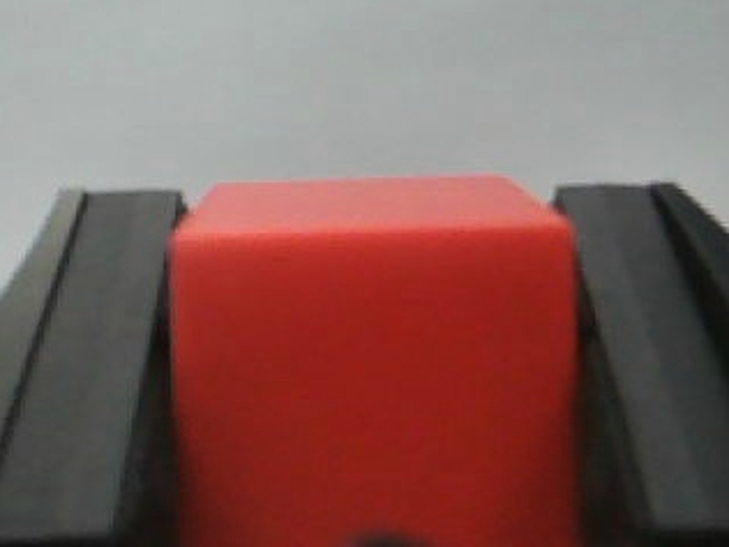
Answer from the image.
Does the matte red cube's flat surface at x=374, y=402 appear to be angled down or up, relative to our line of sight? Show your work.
Normal (right, down, forward): (0.08, 0.35, -0.93)
Result: Down.

